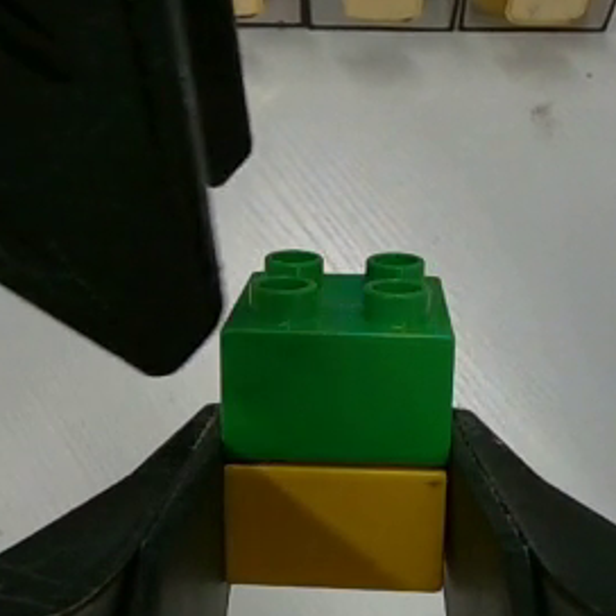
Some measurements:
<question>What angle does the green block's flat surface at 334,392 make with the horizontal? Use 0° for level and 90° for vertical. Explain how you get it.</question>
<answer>Normal (right, down, forward): x=-0.07, y=0.27, z=-0.96
Up: x=-0.04, y=-0.42, z=-0.91
Result: 41 deg</answer>
